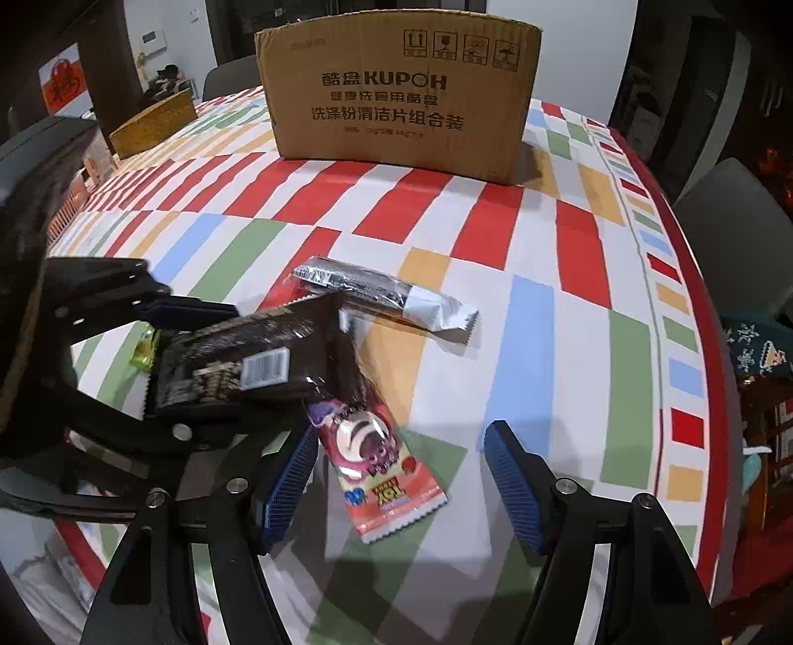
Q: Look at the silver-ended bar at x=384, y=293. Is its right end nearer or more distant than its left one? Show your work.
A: Ends: right x=472, y=326; left x=295, y=262
Axis, left to right (right, down, forward): [0.91, 0.35, -0.21]
Result: Nearer.
